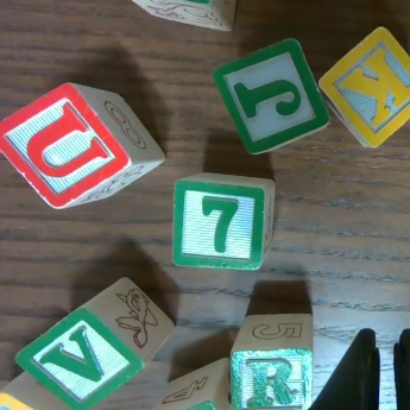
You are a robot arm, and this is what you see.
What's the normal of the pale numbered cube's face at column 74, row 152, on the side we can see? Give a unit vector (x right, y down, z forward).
x=-0.28, y=0.14, z=-0.95
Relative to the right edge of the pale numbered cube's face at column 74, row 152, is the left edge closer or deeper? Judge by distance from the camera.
Deeper.
